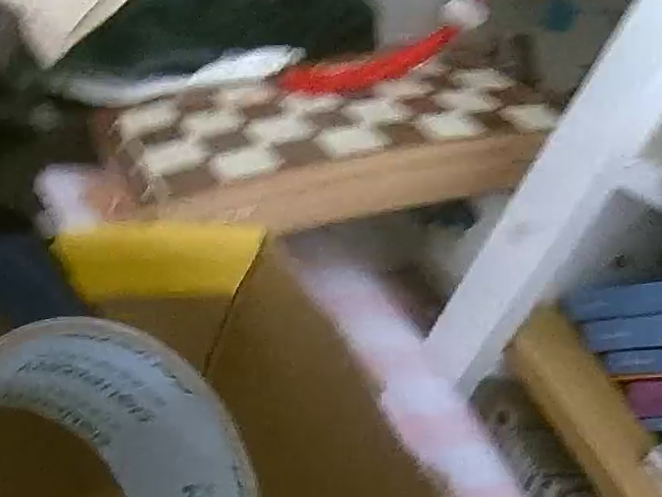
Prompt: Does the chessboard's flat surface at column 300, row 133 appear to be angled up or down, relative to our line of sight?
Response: Up.

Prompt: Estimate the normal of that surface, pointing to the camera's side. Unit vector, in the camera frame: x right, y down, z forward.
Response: [-0.01, -0.79, -0.61]

